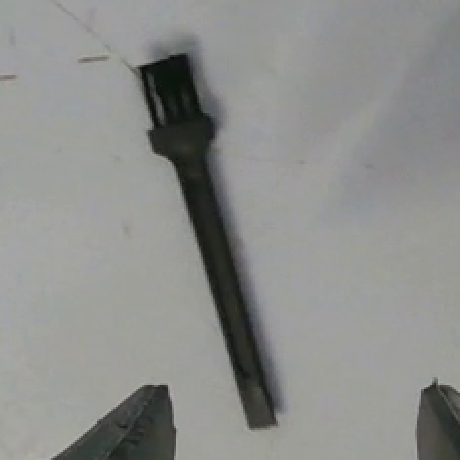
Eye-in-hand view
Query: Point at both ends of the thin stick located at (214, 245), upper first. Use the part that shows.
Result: (161, 57) and (266, 428)
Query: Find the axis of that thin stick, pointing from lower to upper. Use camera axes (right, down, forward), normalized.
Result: (-0.26, -0.95, -0.18)
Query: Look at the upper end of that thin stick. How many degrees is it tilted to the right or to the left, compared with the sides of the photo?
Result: 16° left.
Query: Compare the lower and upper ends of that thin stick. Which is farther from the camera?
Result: Lower.
